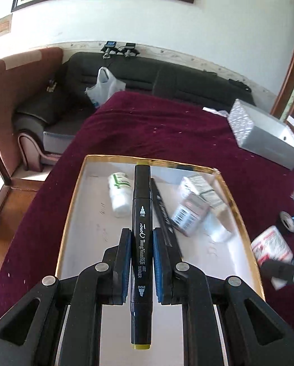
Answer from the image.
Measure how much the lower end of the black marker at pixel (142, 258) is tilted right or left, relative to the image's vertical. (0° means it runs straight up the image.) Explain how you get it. Ends: lower (141, 349); upper (142, 165)
Result: 0 degrees
